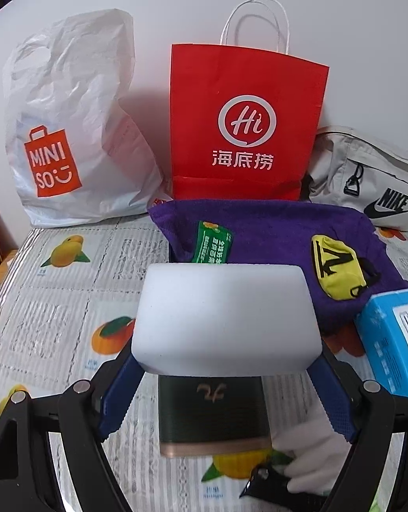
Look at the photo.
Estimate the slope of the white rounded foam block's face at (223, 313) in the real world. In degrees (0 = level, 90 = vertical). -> 6°
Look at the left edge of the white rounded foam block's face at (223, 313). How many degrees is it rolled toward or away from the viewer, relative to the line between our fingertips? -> toward by 2°
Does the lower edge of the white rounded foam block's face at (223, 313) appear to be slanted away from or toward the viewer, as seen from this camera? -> toward
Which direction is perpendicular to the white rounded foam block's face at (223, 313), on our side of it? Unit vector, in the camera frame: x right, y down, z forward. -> x=-0.03, y=-0.64, z=-0.77
